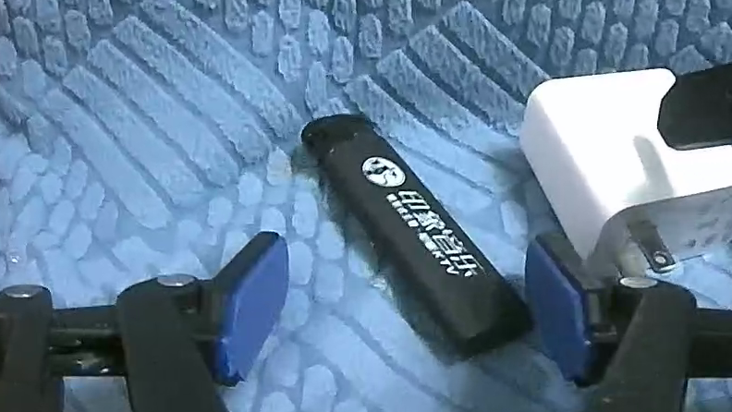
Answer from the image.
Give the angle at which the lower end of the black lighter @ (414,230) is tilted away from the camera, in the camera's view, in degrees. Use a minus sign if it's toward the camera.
-31

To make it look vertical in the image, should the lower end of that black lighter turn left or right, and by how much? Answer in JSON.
{"turn": "left", "degrees": 39}

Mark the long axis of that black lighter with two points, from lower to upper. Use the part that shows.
(510,344) and (321,113)

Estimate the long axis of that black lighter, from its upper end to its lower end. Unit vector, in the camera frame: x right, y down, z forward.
x=0.51, y=0.66, z=-0.55

